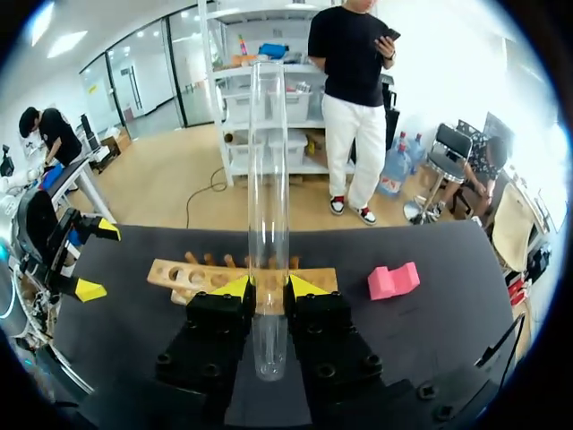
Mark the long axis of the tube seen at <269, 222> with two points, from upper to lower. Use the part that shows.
<268, 62> and <273, 381>
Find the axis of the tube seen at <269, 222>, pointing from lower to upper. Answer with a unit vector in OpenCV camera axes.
x=-0.02, y=-1.00, z=0.04
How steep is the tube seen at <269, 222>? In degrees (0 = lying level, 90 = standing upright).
41°
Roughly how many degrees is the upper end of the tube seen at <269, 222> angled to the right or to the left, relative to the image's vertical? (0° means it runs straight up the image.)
1° to the left
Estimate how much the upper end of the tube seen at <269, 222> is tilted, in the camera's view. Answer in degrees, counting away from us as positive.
0
